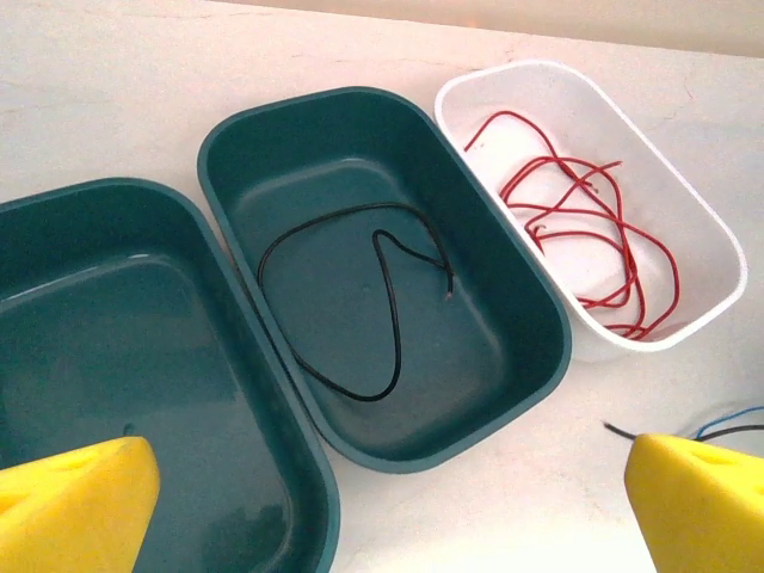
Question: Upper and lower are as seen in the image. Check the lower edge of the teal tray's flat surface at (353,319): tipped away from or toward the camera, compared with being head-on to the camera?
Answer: Toward

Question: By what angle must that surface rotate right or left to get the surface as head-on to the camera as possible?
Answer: Turn it 8° left

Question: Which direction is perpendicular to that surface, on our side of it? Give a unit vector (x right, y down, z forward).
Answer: x=0.19, y=-0.43, z=-0.88

